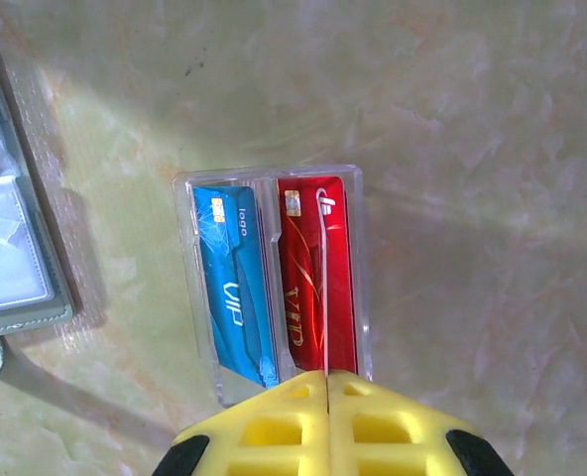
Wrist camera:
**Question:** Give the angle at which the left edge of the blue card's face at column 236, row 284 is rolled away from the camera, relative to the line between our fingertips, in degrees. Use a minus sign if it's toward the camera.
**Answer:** 41

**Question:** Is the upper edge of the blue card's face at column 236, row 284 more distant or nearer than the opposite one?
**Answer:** nearer

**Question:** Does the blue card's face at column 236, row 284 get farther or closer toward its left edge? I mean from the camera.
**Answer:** farther

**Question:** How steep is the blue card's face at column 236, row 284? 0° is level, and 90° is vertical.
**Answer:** 47°

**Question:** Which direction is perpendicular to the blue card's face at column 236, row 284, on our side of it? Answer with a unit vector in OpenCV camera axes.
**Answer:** x=-0.71, y=0.21, z=-0.67

